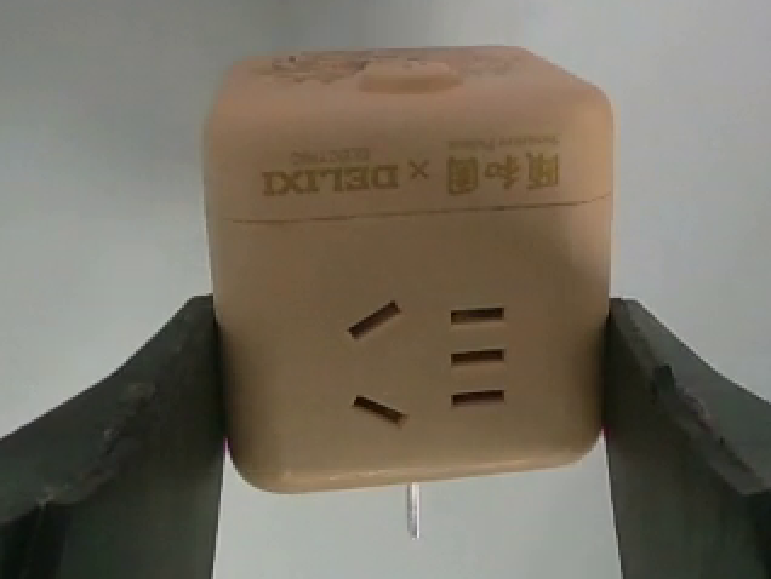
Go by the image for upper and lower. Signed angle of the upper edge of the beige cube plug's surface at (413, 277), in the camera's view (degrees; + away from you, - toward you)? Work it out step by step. Normal (right, down, forward): [0.08, 0.36, -0.93]
Result: -21
